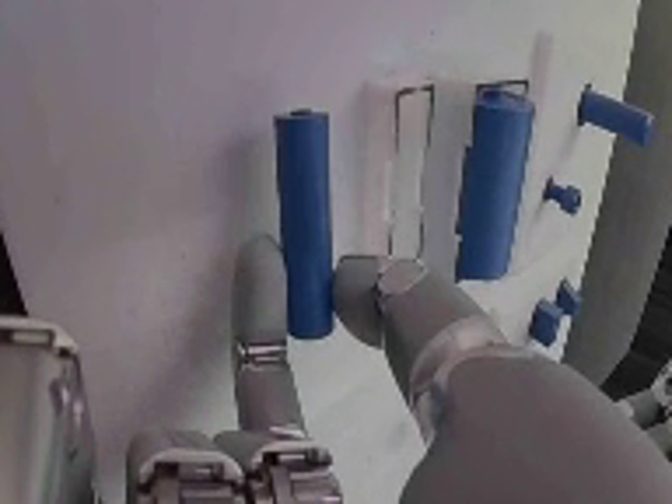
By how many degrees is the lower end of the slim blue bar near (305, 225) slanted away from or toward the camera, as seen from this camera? 19 degrees away from the camera
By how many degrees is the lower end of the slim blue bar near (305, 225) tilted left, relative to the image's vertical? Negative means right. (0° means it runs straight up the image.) -3
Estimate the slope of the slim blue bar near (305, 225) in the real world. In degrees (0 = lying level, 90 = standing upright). 4 degrees
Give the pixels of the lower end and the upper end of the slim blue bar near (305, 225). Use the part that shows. (311, 338) and (299, 110)
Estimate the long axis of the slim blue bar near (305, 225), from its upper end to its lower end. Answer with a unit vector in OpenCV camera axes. (0.03, 0.93, 0.36)
